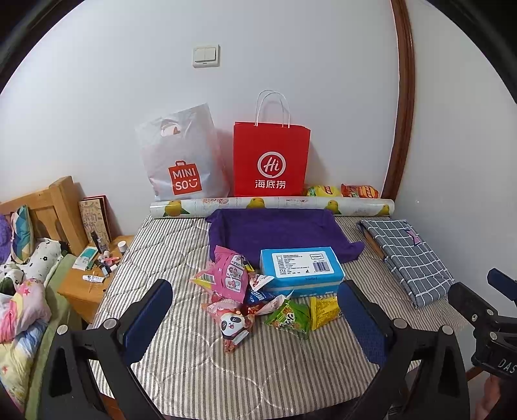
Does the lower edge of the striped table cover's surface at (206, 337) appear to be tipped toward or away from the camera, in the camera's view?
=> Toward the camera
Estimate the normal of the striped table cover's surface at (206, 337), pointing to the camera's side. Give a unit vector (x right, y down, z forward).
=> (0.05, -0.87, -0.48)
